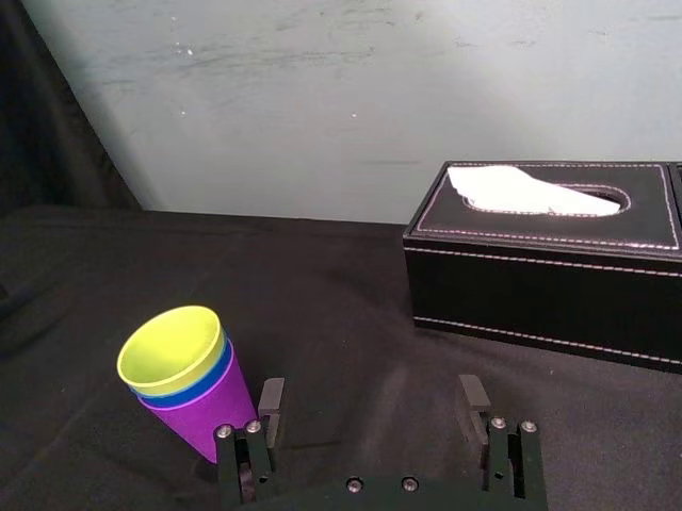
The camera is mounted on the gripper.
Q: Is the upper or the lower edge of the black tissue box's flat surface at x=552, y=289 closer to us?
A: The upper edge
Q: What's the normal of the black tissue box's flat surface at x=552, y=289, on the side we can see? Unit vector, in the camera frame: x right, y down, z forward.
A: (-0.43, 0.59, -0.68)
